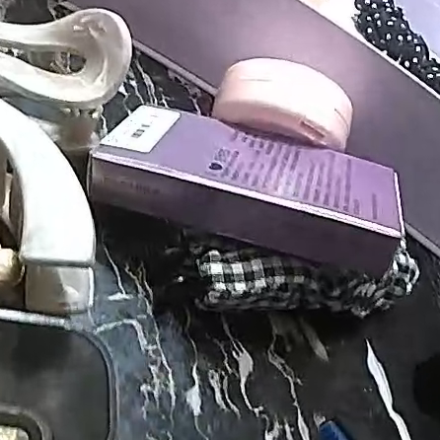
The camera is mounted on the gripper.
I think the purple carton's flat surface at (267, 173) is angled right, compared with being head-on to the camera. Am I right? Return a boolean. true
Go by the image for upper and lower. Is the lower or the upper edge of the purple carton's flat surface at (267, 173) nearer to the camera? the lower edge
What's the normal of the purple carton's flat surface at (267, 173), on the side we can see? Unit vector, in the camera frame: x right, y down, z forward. x=0.17, y=-0.86, z=-0.49
